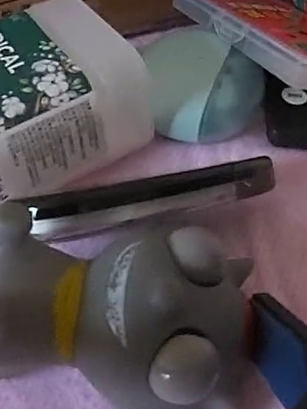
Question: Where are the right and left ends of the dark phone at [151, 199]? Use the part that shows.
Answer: [274, 172] and [27, 225]

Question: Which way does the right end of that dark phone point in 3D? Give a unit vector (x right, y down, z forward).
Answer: (0.91, -0.20, 0.38)

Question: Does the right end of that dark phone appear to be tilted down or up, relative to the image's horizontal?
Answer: Up

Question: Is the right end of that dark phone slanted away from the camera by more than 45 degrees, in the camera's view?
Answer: Nope

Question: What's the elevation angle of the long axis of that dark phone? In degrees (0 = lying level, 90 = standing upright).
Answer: 8 degrees

